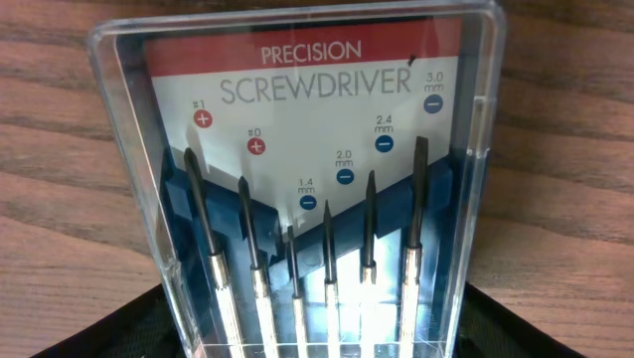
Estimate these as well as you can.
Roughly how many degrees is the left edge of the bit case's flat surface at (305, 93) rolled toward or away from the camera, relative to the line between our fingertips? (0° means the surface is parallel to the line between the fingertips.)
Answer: 1° away.
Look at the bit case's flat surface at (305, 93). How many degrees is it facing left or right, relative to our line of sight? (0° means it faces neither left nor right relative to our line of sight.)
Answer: 4° left.
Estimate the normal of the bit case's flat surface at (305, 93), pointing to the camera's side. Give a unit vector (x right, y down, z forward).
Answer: [-0.03, 0.33, -0.94]
